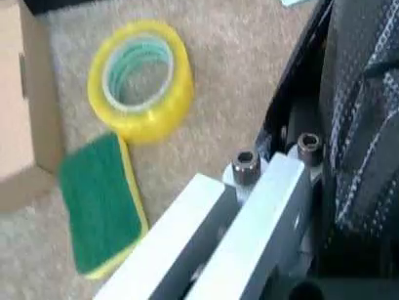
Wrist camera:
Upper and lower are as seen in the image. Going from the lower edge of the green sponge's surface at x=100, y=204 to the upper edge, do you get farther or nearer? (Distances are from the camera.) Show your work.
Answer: Normal (right, down, forward): [-0.16, -0.31, -0.94]
Result: Farther.
